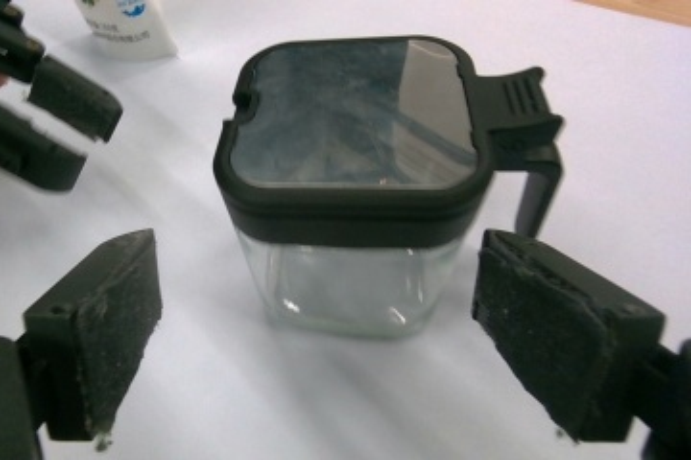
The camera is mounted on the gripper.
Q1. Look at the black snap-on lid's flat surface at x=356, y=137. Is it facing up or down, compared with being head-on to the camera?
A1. up

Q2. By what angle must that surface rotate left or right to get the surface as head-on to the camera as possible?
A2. turn it 1 deg right

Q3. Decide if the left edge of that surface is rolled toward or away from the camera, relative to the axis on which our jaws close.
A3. away from the camera

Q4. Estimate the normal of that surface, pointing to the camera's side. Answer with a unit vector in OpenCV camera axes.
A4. [-0.03, -0.54, -0.84]

